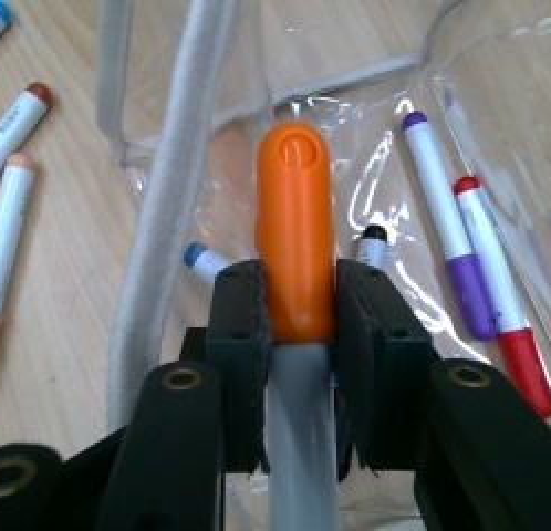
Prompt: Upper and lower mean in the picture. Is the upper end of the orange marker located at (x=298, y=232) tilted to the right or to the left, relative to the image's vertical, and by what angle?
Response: Left by 3°

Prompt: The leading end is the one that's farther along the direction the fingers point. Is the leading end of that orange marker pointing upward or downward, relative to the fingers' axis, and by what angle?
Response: Up by 59°

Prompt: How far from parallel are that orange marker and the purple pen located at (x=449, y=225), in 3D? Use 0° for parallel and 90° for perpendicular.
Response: 12°

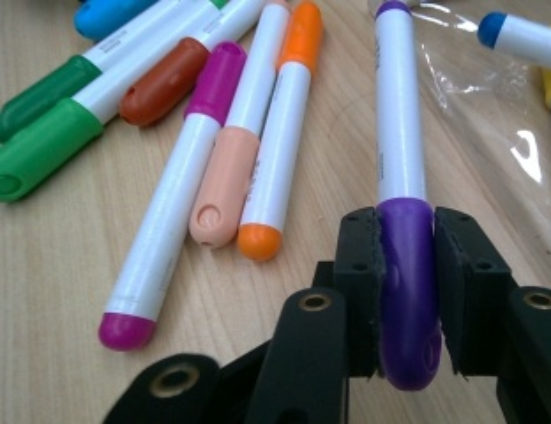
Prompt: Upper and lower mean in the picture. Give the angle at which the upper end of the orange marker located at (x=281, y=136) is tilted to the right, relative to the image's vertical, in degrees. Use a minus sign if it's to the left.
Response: 13

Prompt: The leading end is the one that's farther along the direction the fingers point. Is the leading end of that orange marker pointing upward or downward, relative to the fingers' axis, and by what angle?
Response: Up by 44°

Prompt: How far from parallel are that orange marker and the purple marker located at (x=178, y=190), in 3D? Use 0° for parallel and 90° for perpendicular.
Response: 2°

